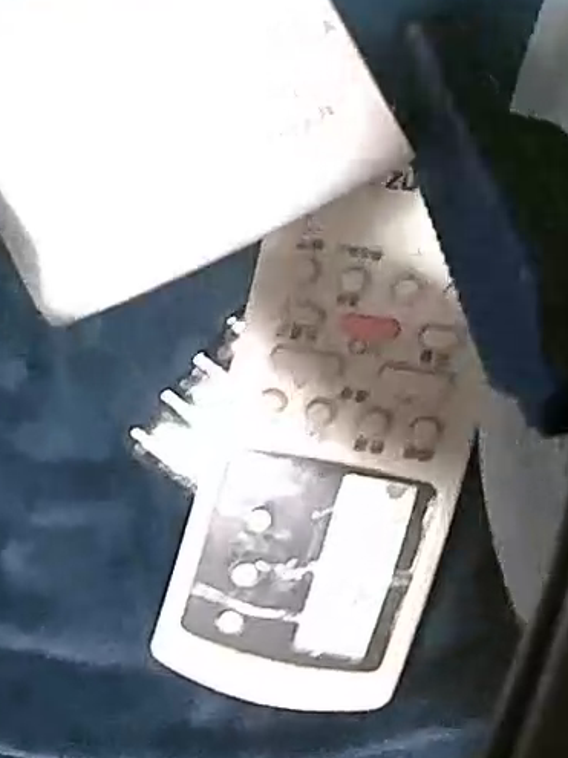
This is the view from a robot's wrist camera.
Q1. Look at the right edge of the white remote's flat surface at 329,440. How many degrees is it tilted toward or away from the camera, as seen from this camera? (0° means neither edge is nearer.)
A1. 10° toward the camera

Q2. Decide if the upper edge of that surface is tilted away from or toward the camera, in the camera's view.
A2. toward the camera

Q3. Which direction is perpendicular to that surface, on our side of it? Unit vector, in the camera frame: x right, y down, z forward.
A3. [-0.22, 0.13, -0.97]

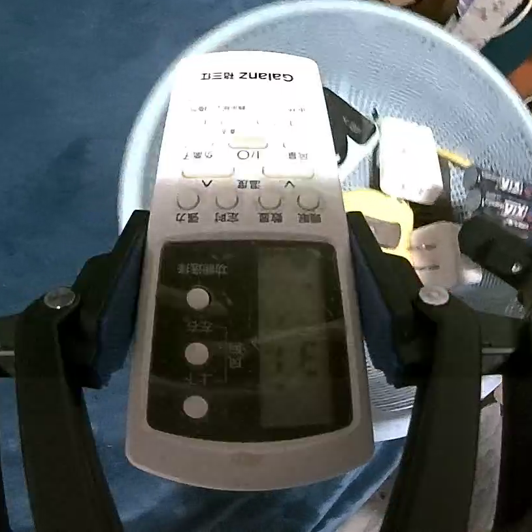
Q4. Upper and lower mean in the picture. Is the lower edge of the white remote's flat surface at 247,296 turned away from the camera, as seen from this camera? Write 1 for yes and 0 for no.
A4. 0

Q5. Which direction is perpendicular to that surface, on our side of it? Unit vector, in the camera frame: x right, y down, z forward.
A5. [0.03, -0.37, -0.93]

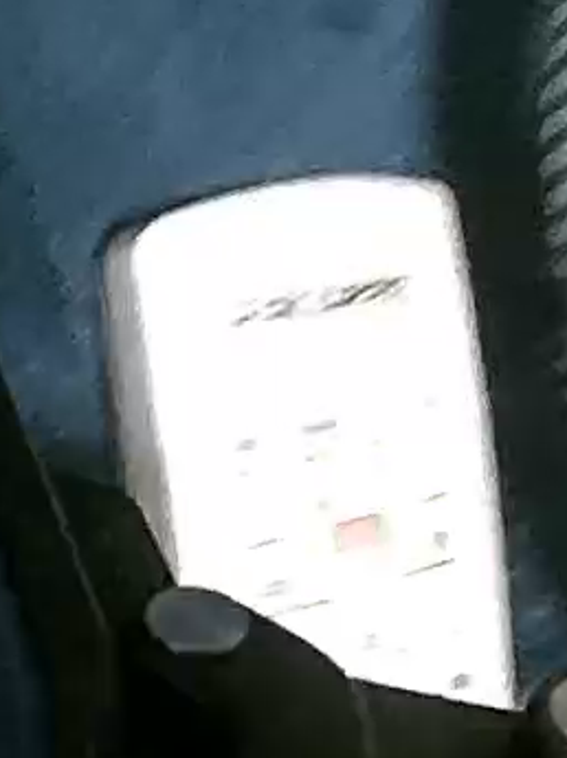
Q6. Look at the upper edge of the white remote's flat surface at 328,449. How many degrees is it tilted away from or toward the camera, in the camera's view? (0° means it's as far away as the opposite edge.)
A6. 2° away from the camera

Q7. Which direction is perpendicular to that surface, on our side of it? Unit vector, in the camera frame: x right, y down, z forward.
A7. [0.55, -0.08, -0.83]

